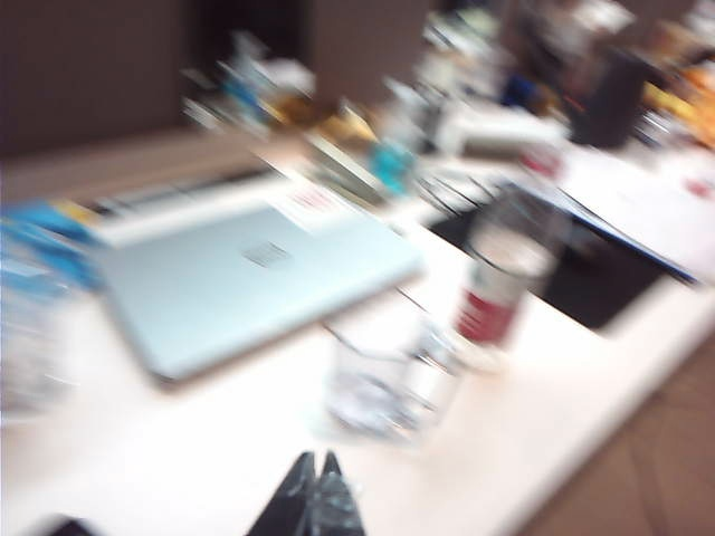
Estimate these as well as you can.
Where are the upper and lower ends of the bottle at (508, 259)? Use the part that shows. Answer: (552, 147) and (468, 365)
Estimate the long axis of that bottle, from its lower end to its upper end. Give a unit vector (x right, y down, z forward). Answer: (0.18, -0.84, -0.51)
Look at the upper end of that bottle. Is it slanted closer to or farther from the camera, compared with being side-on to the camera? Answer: closer to the camera
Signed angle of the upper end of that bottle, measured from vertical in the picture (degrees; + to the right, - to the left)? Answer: 21
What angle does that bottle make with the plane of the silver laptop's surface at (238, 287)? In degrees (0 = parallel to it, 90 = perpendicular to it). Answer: 83 degrees
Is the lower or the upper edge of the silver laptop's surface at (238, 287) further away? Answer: the upper edge
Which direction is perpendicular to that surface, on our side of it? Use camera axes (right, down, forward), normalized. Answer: (0.08, -0.81, -0.58)
